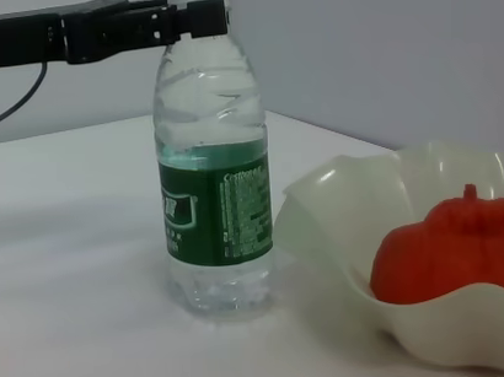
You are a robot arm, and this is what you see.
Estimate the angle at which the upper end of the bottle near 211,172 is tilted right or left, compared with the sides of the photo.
5 degrees left
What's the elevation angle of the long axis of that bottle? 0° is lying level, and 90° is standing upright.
84 degrees
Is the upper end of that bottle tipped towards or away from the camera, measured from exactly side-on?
towards the camera
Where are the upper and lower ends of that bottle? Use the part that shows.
198,37 and 224,313
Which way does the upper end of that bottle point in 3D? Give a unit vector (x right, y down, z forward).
[-0.07, -0.97, -0.23]
